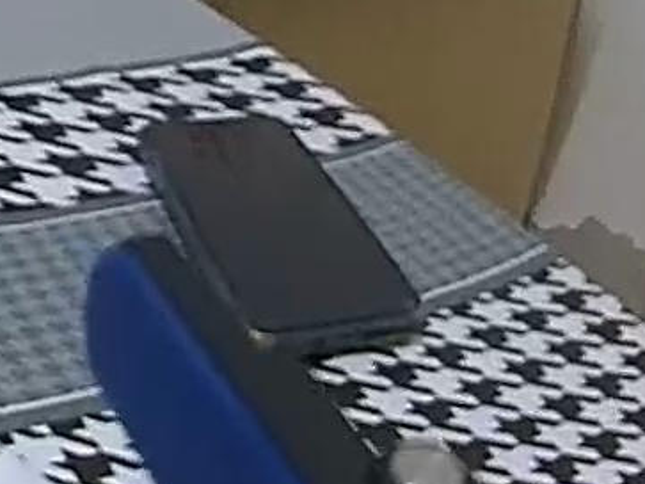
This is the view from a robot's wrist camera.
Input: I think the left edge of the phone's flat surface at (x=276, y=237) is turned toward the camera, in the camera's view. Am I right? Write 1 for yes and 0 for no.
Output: 1
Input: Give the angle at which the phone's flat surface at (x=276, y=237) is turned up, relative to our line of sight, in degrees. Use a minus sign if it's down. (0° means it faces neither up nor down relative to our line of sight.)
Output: 58
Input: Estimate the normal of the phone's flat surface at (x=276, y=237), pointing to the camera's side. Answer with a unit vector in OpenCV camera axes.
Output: (0.19, -0.84, -0.51)
